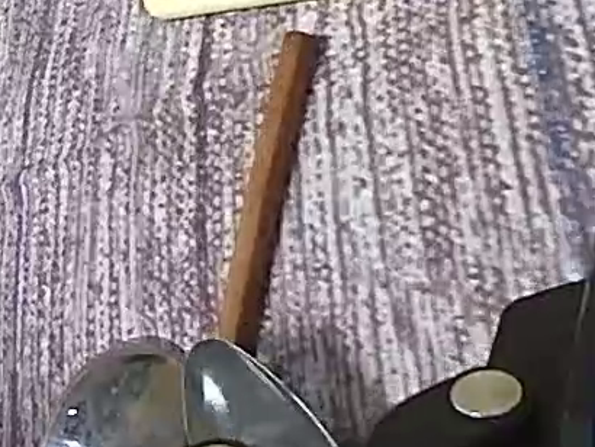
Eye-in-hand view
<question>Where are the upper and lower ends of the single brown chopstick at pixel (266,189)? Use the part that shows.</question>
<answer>(305,32) and (235,347)</answer>
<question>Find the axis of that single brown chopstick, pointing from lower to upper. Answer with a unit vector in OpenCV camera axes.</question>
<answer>(0.22, -0.95, 0.21)</answer>
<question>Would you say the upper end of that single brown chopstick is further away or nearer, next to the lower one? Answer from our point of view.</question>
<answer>Further away</answer>
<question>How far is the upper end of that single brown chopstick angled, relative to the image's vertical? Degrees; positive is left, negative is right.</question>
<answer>-12</answer>
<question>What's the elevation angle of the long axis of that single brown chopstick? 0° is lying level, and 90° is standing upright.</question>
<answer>0 degrees</answer>
